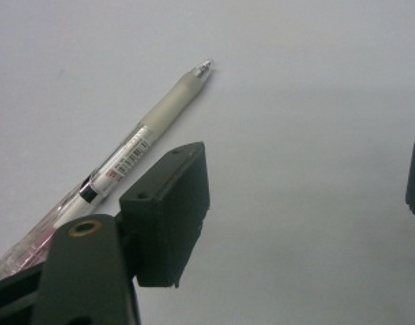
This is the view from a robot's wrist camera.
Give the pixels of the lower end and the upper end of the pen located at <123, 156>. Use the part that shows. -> <1, 278> and <213, 64>
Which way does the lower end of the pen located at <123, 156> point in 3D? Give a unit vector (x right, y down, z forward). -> x=-0.61, y=0.76, z=-0.21
